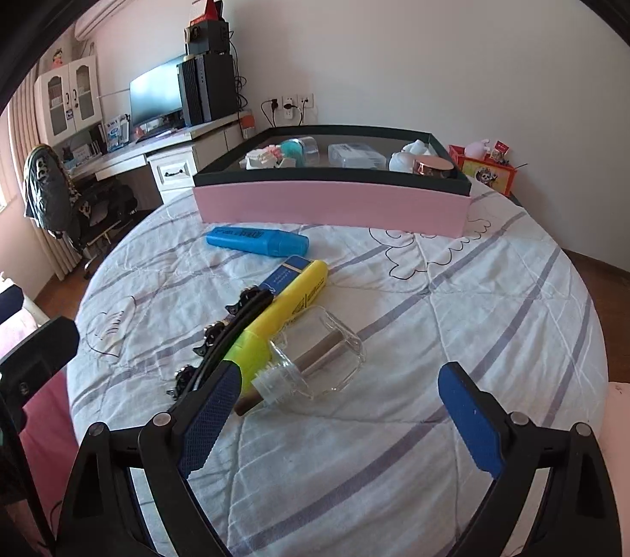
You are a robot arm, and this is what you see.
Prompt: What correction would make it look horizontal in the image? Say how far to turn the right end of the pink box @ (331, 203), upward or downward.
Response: turn it up by 3°

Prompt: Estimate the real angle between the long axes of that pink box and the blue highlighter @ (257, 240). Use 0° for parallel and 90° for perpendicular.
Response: 8°

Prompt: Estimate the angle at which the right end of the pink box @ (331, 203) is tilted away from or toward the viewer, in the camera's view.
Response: toward by 12°

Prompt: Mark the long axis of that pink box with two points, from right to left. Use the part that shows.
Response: (468, 220) and (192, 204)

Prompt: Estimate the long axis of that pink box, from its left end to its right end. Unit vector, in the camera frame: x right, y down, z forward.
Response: x=0.98, y=0.09, z=-0.19

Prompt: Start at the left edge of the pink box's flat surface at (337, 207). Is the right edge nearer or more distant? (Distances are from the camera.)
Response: nearer

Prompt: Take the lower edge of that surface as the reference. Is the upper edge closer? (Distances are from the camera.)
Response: yep

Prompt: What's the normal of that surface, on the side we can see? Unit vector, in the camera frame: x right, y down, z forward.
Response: x=-0.21, y=0.65, z=-0.73

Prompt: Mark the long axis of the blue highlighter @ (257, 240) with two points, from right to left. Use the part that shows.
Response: (308, 247) and (206, 235)

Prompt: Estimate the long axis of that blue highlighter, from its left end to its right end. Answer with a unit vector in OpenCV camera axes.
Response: x=0.94, y=0.17, z=-0.31

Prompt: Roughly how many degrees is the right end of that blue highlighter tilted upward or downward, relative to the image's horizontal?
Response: down by 7°

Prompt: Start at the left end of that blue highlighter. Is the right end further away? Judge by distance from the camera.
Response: nope

